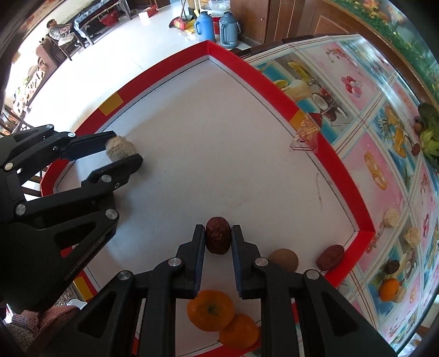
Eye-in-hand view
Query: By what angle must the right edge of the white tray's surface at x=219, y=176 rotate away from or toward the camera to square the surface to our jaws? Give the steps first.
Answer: Normal (right, down, forward): (-0.01, -0.19, -0.98)
Line between the fingertips: (1.00, 0.00, 0.01)
Result: turn it away from the camera by 1°
